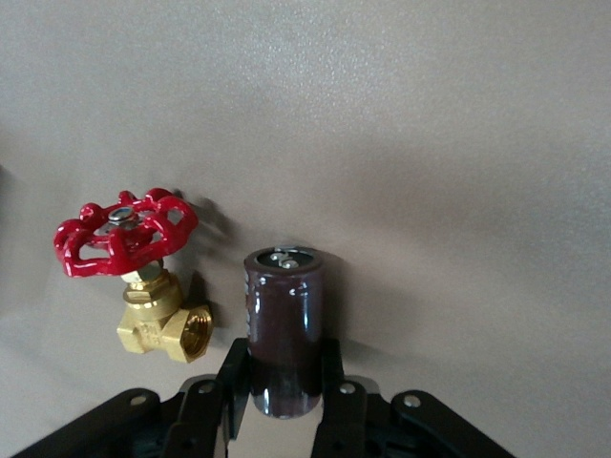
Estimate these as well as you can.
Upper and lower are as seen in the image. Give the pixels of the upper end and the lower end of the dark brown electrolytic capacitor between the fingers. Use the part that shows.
(280, 248) and (288, 417)
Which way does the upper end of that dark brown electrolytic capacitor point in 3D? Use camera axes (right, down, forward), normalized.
x=-0.02, y=-0.97, z=-0.23
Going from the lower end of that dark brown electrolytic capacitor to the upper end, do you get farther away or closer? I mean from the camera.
closer
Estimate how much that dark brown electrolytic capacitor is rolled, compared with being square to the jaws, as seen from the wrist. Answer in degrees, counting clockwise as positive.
0
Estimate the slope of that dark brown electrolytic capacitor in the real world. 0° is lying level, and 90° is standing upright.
2°
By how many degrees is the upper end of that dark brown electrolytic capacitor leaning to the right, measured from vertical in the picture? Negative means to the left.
-3
